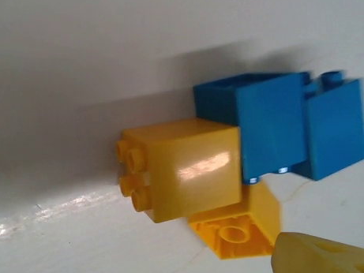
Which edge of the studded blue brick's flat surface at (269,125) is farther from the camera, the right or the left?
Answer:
The right edge.
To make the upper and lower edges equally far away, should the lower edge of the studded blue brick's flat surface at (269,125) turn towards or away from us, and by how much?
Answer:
Turn it towards us by 12 degrees.
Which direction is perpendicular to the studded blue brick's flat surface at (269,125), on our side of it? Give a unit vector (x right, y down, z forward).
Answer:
[0.47, 0.18, -0.86]
